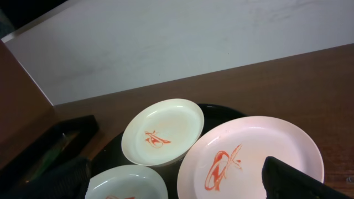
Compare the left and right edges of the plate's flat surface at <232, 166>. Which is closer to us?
right
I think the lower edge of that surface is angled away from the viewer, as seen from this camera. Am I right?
no
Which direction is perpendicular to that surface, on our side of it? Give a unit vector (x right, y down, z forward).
(-0.45, -0.77, -0.45)
